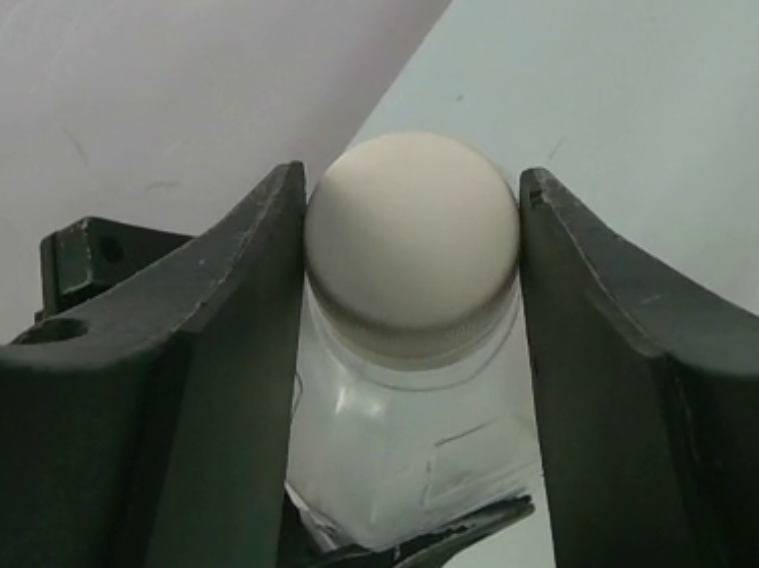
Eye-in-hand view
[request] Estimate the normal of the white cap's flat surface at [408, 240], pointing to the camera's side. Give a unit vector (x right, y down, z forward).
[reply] [-0.01, -0.30, -0.96]
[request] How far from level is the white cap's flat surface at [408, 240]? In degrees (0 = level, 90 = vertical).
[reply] 39°.
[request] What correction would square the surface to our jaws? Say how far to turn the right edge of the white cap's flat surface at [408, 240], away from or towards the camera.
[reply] Turn it 3° towards the camera.
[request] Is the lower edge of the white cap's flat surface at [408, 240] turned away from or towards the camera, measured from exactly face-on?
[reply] Towards the camera.
